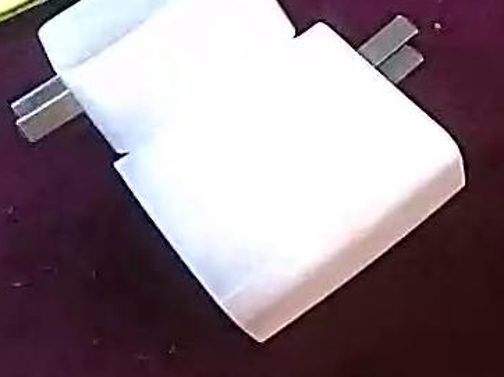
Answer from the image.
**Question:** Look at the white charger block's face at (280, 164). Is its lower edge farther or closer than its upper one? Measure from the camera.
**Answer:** Closer.

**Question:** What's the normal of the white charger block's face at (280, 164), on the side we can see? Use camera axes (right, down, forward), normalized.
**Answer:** [-0.24, -0.35, -0.91]

